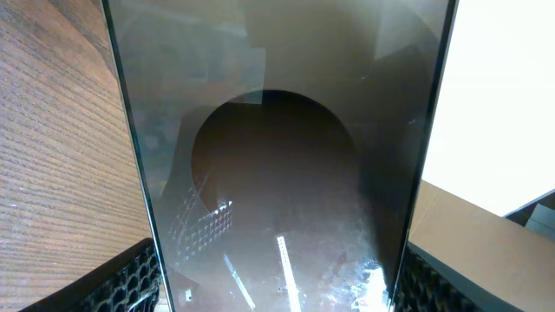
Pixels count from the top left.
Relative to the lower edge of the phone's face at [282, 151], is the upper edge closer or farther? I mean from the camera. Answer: Closer
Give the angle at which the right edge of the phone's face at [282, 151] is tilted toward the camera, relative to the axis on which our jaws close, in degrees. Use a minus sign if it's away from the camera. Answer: 3
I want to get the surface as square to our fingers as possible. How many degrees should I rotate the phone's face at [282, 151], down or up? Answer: Turn it 4° down
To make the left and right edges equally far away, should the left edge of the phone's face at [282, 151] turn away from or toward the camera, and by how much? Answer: Turn it 3° toward the camera
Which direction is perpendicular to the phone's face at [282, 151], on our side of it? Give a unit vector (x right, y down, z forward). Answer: x=-0.06, y=0.37, z=-0.93
